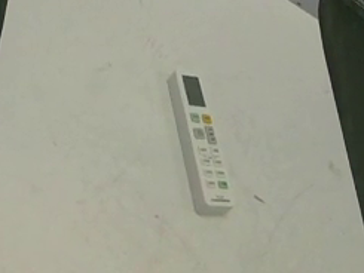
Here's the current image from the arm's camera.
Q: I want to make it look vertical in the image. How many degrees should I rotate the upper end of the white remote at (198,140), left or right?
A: turn it right by 14 deg
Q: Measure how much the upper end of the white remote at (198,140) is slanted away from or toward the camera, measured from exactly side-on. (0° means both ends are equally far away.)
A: away from the camera by 25 deg
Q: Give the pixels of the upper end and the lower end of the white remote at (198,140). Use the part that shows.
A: (180,70) and (217,215)
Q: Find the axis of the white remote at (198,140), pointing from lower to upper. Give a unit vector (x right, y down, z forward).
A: [-0.22, -0.88, 0.43]
